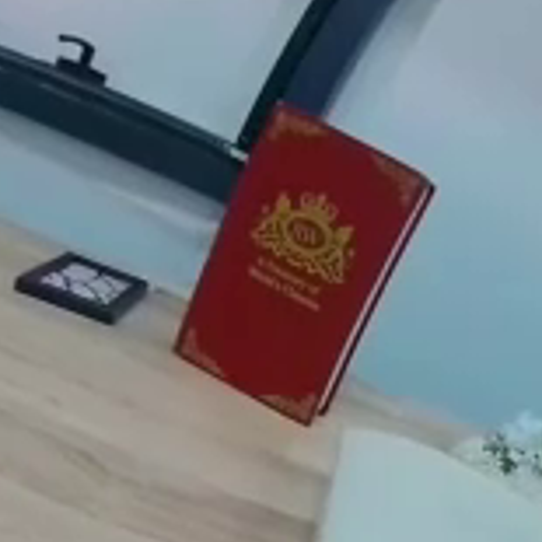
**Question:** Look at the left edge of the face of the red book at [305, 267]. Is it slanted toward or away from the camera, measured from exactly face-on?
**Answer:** away

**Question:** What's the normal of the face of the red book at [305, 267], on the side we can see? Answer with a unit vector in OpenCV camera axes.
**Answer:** x=-0.44, y=-0.02, z=-0.90

